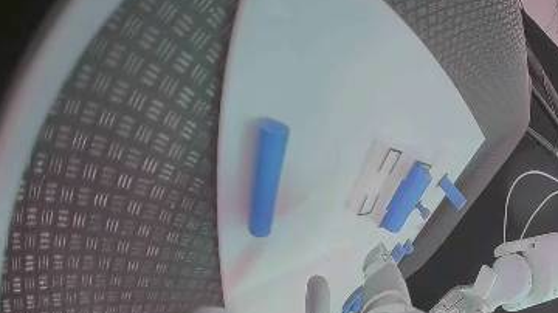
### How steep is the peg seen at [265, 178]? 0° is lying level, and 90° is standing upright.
0°.

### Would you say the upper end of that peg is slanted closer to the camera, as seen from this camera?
Yes.

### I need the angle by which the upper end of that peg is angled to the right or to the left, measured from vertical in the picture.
Right by 9°.

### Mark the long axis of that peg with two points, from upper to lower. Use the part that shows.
[276, 119] and [258, 236]

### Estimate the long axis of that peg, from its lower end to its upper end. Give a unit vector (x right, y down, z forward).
x=0.20, y=-0.88, z=-0.42

